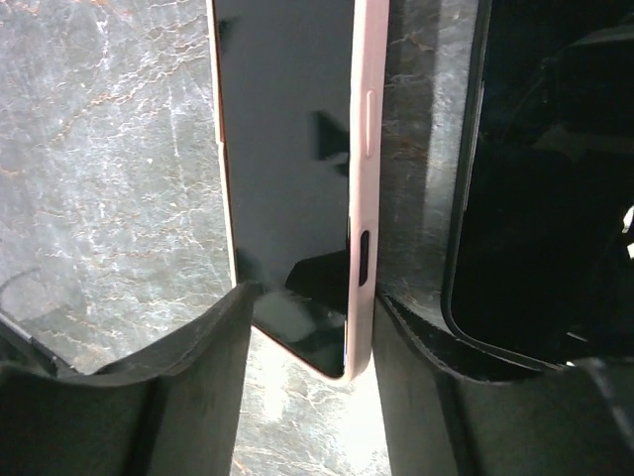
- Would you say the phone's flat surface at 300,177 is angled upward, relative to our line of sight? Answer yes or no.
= no
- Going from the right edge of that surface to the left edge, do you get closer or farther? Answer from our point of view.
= farther
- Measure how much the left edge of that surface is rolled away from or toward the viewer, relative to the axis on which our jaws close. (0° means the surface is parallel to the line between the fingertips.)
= away by 46°
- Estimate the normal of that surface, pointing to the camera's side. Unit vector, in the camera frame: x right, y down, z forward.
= (-0.72, 0.22, -0.66)
